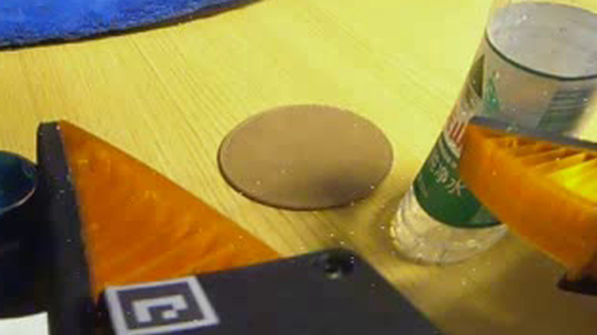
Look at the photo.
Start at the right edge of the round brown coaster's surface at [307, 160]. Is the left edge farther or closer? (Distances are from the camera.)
Closer

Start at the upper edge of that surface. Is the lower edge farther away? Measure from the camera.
Nope

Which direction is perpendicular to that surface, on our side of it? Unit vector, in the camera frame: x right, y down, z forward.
[0.15, -0.71, -0.69]

